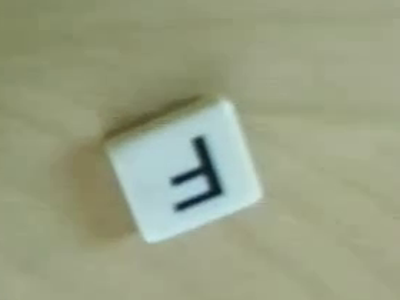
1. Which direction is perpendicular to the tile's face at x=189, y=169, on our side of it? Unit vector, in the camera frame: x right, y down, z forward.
[0.30, 0.36, -0.88]
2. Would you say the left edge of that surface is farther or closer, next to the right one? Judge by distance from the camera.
Closer.
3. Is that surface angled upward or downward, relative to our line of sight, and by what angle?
23 degrees down.
